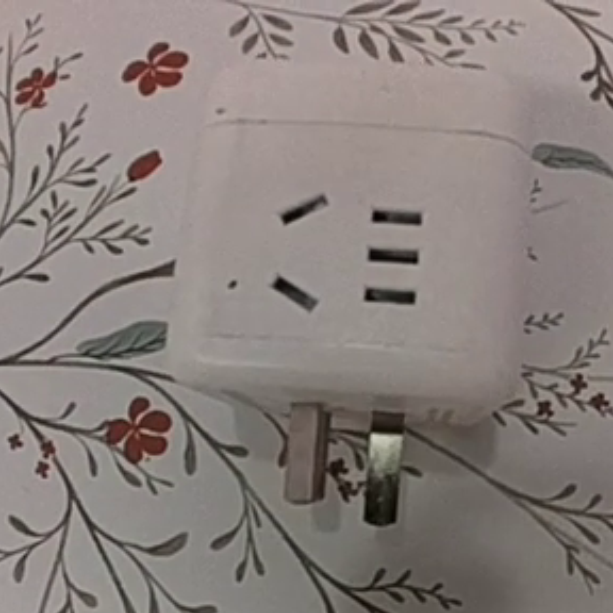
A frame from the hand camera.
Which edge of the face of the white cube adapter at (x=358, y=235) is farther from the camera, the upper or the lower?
The upper edge
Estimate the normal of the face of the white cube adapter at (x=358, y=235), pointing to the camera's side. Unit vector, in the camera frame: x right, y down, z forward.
(-0.12, -0.23, -0.97)
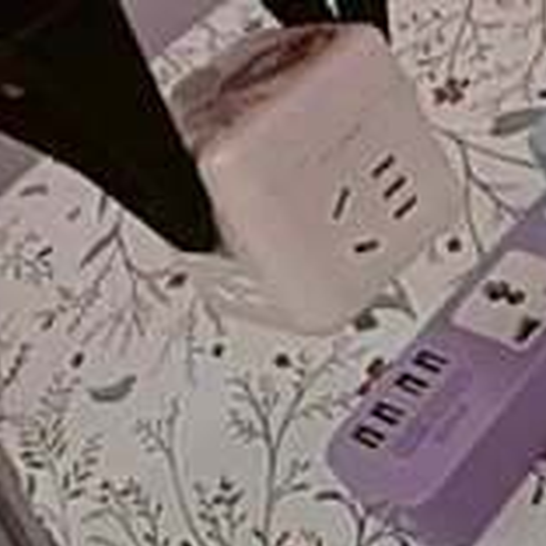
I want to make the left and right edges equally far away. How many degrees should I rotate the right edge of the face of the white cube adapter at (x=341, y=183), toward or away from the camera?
Turn it toward the camera by 37°
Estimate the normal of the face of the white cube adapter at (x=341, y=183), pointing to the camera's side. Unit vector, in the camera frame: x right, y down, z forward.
(0.56, 0.13, -0.82)
